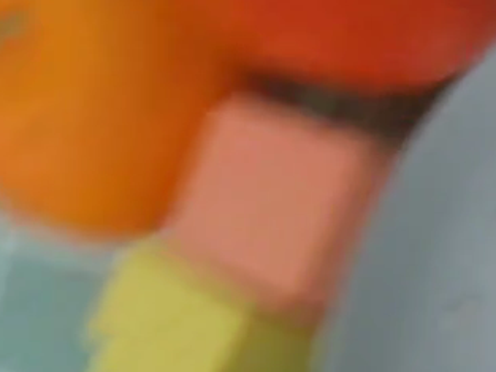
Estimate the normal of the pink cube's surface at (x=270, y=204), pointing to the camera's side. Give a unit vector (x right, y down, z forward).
x=-0.51, y=-0.18, z=-0.84
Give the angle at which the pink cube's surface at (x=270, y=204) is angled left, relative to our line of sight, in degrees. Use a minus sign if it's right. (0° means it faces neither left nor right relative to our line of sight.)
30
